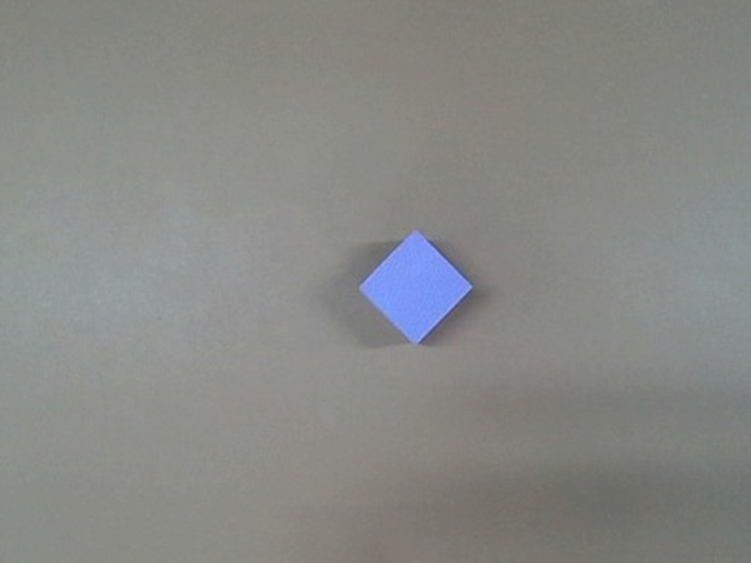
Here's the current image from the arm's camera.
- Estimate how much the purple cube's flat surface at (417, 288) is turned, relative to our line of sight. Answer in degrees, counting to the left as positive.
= -5
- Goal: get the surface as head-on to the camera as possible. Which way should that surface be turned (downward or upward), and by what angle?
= Turn it up by 2°.
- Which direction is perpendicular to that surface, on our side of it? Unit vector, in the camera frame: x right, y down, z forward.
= (0.03, 0.02, -1.00)
